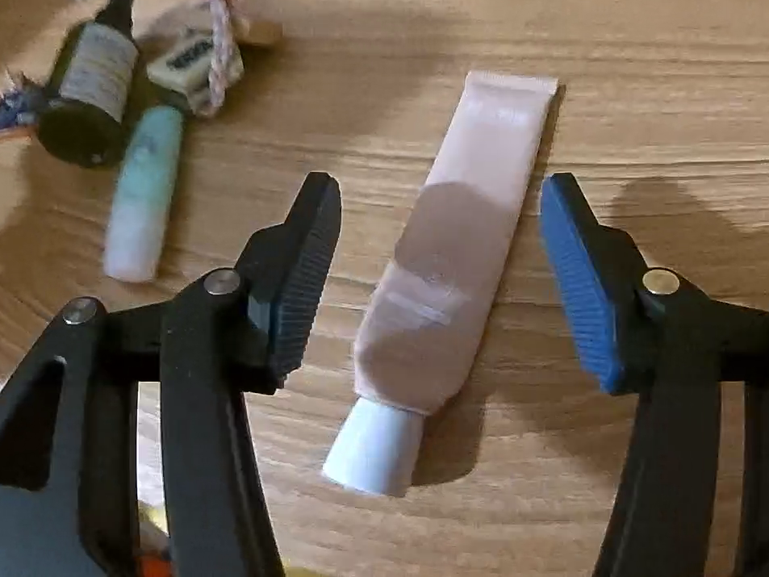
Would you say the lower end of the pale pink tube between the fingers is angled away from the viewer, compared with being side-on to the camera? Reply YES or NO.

NO

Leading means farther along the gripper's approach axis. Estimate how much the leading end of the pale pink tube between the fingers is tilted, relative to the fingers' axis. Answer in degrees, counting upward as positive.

31

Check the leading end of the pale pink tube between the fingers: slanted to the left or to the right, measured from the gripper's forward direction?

right

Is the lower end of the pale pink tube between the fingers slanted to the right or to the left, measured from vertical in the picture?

left

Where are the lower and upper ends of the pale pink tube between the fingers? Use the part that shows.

<357, 494> and <516, 65>

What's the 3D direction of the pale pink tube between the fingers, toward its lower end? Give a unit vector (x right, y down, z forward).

x=-0.37, y=0.89, z=-0.27

